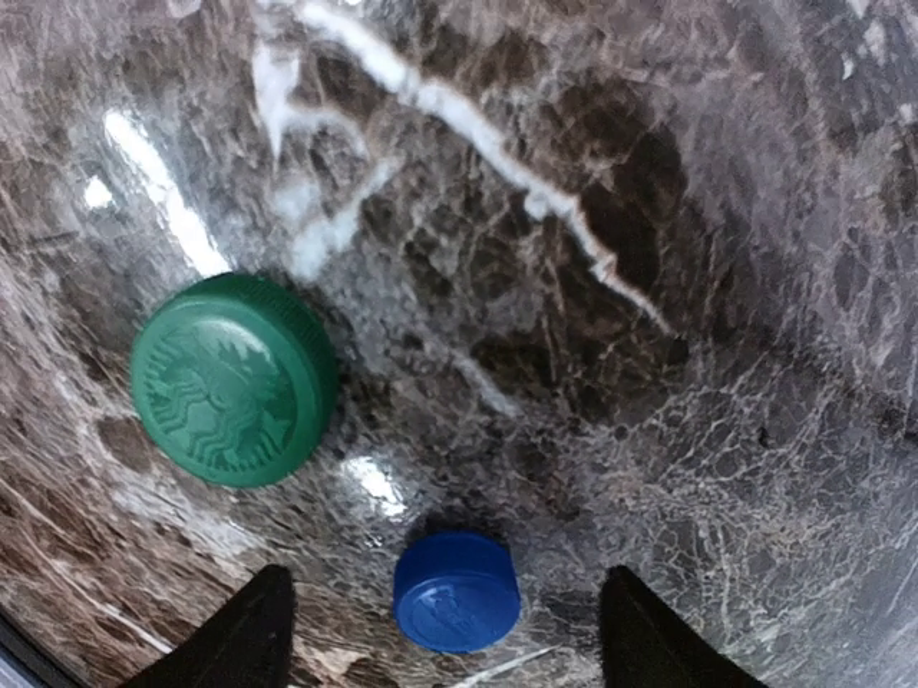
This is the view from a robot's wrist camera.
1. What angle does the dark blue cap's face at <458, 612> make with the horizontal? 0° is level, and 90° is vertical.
3 deg.
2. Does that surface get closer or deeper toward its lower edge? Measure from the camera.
Deeper.
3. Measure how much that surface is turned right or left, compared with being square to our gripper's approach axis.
5 deg right.
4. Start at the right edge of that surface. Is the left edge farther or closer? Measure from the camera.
Closer.
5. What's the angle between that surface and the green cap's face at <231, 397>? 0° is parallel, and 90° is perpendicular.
3 deg.
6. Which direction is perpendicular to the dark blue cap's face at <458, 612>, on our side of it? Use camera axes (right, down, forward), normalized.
[0.11, 0.29, -0.95]
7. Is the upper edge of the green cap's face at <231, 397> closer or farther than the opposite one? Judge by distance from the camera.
Closer.
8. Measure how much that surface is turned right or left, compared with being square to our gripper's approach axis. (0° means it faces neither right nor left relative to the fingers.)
3 deg right.
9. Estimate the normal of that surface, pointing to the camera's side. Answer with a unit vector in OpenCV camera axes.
[0.07, 0.31, -0.95]
